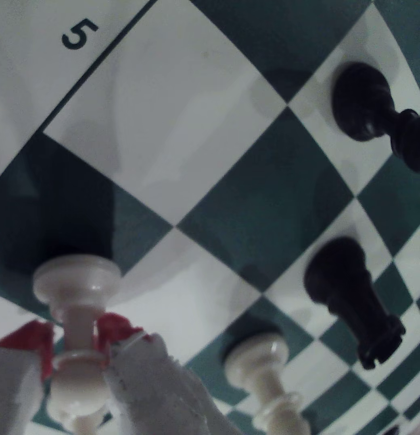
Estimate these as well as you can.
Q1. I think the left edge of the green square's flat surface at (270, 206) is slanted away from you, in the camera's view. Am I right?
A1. no

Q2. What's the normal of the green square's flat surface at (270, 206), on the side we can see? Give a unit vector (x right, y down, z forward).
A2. [0.34, 0.54, -0.77]

